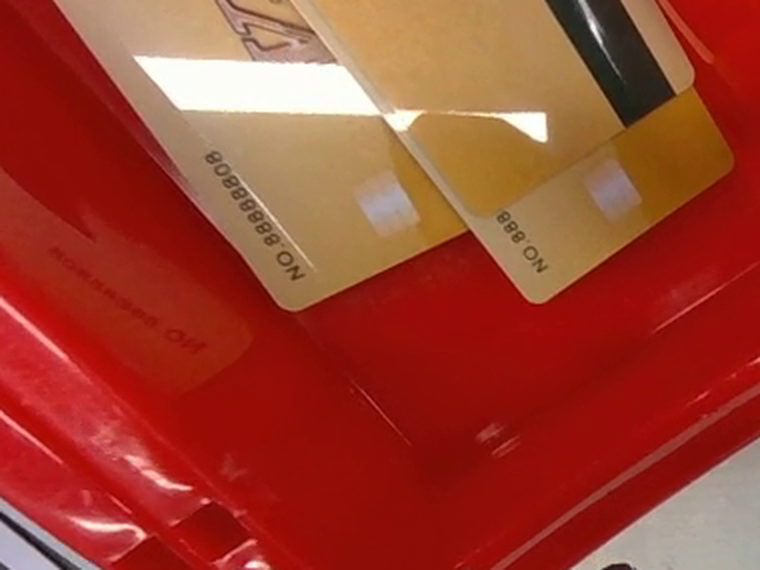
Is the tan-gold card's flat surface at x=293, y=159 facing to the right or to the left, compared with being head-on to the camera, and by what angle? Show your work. Normal (right, down, forward): (-0.15, 0.14, -0.98)
Result: 13 degrees left.
